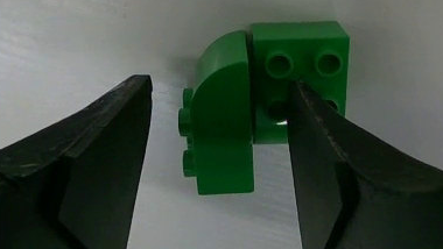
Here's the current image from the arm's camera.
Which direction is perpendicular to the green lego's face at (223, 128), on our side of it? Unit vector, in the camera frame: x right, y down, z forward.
(0.01, 0.49, -0.87)
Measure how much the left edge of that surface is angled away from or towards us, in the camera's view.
towards by 1°
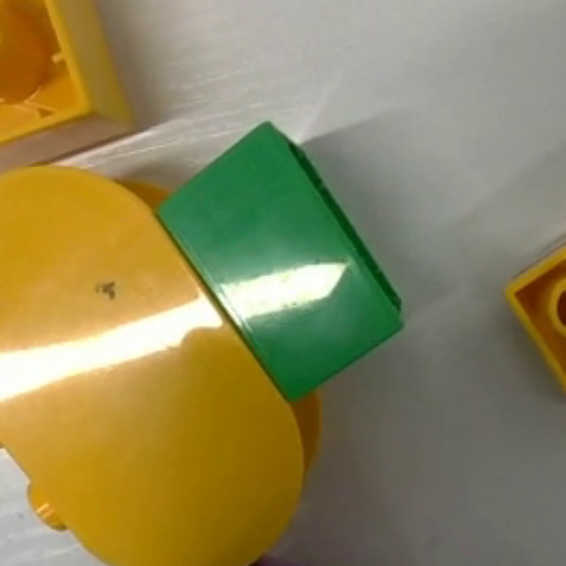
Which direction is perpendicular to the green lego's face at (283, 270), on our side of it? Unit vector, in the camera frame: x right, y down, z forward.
(-0.16, 0.05, -0.99)
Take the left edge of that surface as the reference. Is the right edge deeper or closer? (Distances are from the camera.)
closer
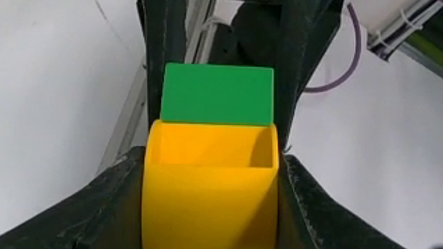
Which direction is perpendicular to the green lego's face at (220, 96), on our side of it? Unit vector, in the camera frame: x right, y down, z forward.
(0.04, -0.48, -0.88)
